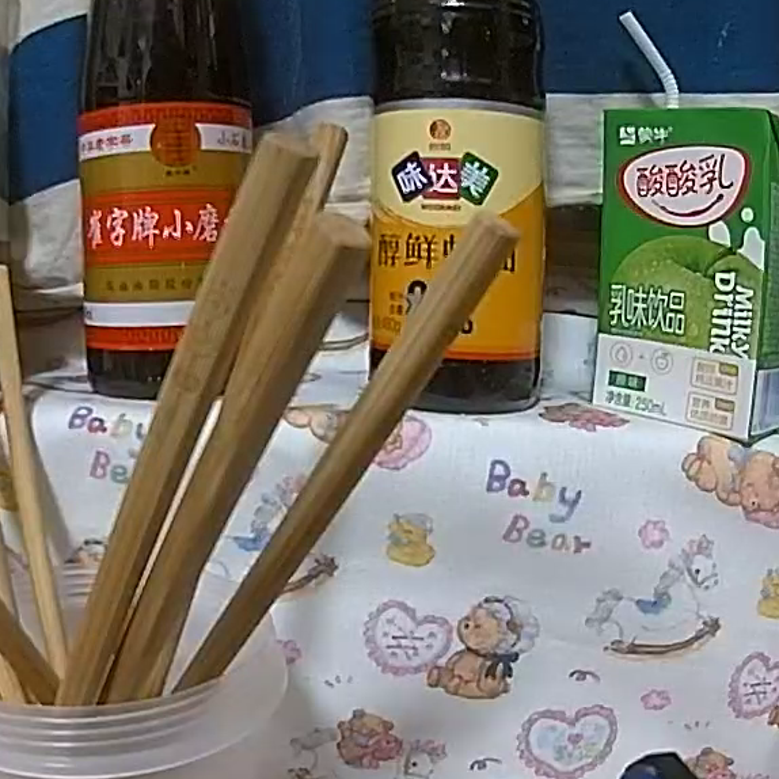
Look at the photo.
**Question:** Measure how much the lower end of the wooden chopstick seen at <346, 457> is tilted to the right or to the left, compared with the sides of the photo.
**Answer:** 33° to the left

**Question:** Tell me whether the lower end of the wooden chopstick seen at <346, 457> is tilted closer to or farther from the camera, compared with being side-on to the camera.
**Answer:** Farther from the camera

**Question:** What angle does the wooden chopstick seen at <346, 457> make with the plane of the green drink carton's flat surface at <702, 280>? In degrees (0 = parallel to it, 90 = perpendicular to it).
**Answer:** 7°

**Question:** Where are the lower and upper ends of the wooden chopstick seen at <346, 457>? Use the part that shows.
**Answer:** <187, 695> and <502, 219>

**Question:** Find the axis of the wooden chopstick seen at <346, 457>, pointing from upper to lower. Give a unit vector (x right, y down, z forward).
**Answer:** (-0.50, 0.76, 0.42)

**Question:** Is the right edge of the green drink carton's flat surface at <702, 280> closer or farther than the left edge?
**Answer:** Closer

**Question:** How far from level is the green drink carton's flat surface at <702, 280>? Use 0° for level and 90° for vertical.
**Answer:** 90°

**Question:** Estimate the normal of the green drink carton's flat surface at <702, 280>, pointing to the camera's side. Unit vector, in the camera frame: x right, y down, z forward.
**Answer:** (-0.72, 0.07, -0.69)

